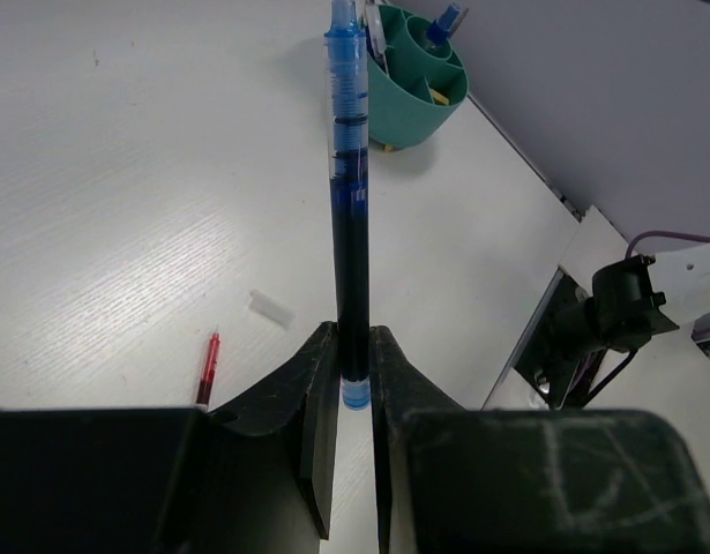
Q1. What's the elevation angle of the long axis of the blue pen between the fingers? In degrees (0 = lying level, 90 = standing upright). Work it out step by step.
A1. Ends: lower column 354, row 409; upper column 346, row 0
Axis, upper to lower (right, down, forward): (0.01, 0.85, 0.53)
Up: (0.45, -0.40, -0.79)
Result: 49 degrees

